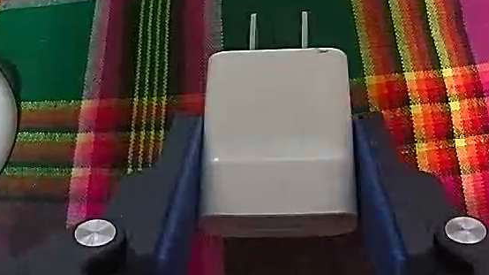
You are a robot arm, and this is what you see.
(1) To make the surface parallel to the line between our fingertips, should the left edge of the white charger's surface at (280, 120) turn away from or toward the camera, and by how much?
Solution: turn it 4° toward the camera
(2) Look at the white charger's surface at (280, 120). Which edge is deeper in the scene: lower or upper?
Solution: the upper edge
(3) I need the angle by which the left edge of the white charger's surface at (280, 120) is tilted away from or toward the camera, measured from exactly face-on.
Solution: 4° away from the camera
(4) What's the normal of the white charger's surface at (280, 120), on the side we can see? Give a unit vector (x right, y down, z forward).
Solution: x=-0.11, y=-0.42, z=-0.90
